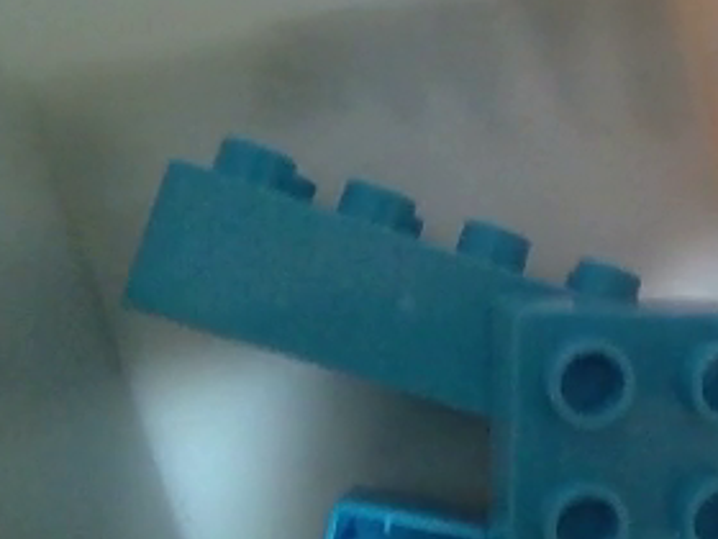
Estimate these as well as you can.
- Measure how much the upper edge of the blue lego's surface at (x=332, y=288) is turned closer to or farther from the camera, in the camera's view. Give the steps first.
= Normal (right, down, forward): [-0.17, -0.07, -0.98]
Result: farther by 3°
